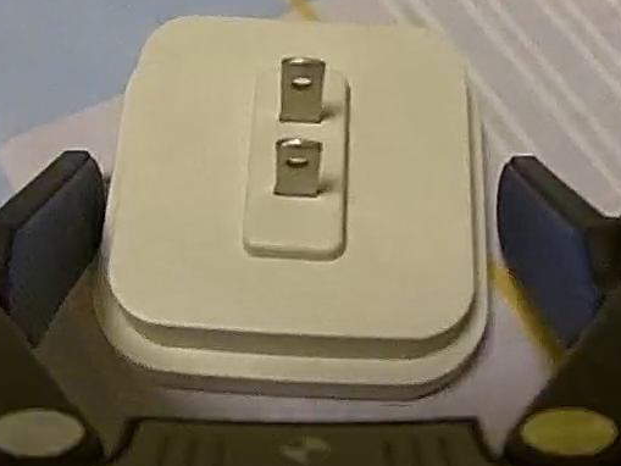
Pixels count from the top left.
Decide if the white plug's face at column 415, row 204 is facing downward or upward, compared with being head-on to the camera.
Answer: Upward.
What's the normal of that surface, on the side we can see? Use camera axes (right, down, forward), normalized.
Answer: x=0.02, y=-0.36, z=-0.93
